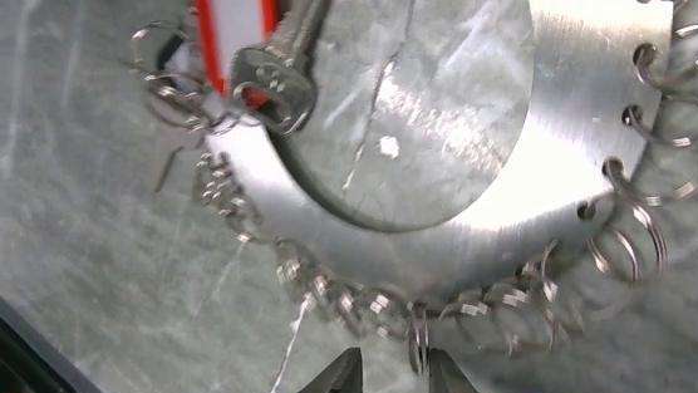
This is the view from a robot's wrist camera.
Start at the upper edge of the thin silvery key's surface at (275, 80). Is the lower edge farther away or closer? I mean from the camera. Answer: Farther away.
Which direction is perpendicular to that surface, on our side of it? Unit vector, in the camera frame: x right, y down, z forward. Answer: x=-0.05, y=0.42, z=-0.90
